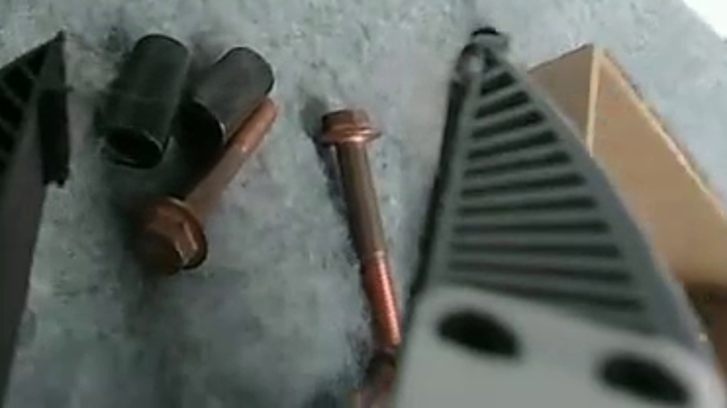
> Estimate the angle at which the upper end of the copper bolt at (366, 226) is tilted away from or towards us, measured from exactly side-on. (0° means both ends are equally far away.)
Away by 5 deg.
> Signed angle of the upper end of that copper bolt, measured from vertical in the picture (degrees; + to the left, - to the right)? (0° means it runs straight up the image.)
12
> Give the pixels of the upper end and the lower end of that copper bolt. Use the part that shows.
(342, 111) and (392, 352)
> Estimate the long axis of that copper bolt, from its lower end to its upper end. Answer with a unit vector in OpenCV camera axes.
(-0.17, -0.98, 0.11)
